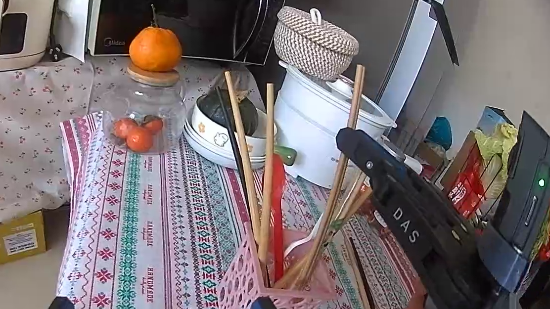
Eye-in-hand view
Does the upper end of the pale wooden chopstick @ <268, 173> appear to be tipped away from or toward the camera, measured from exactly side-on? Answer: Toward
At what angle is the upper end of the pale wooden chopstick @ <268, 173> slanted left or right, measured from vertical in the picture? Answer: Right by 3 deg
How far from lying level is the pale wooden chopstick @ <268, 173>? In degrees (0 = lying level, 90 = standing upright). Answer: 67 deg
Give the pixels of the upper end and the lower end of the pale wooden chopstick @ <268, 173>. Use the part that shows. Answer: <269, 83> and <261, 263>
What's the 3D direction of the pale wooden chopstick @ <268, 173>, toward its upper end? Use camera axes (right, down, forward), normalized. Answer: [0.06, -0.96, -0.28]
